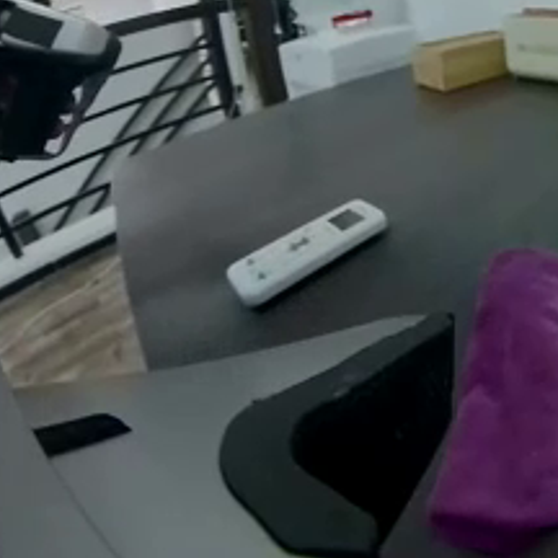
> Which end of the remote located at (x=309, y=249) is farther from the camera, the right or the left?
Right.
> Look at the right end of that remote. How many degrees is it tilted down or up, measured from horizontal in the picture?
29° up.
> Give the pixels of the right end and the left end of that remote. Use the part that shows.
(x=381, y=209) and (x=233, y=291)
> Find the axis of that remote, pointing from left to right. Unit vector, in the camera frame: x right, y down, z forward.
[0.87, -0.49, 0.10]
